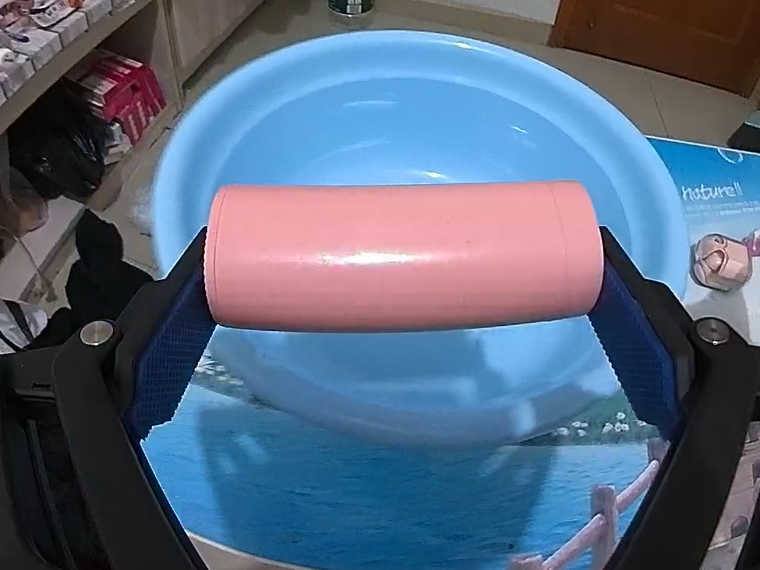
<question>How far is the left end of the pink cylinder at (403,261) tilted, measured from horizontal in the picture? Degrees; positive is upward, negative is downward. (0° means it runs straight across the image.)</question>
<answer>-1</answer>
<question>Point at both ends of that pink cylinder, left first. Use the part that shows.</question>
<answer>(203,256) and (602,248)</answer>
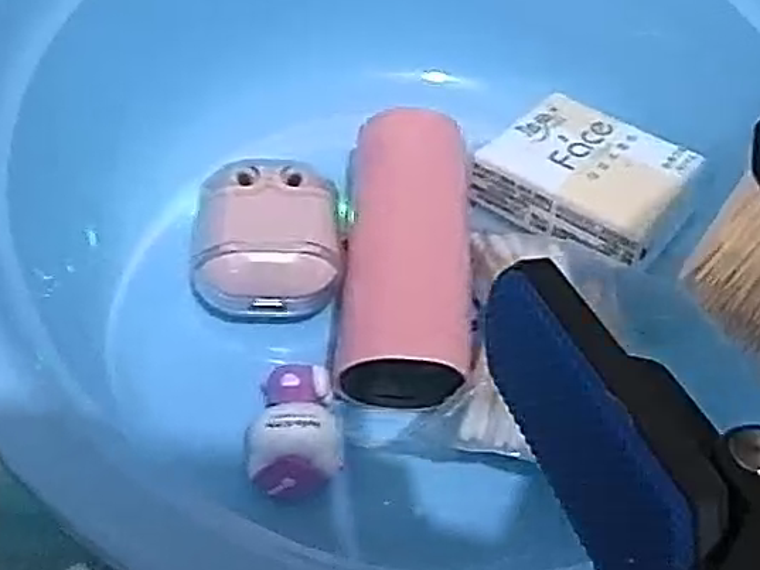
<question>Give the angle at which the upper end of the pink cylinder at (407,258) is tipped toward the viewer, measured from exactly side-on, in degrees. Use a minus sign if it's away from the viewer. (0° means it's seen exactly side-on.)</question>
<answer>-35</answer>
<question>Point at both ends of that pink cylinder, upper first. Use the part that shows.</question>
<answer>(414,108) and (393,407)</answer>
